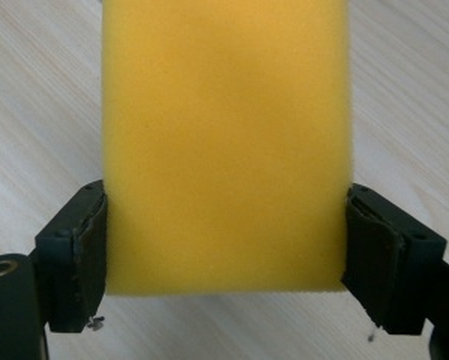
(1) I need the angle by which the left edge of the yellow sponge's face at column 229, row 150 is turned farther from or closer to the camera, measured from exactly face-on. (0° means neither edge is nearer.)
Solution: 5 degrees closer.
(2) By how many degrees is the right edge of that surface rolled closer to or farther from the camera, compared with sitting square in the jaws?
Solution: 1 degree closer.
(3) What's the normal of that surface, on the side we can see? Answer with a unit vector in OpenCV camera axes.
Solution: x=0.07, y=0.03, z=-1.00
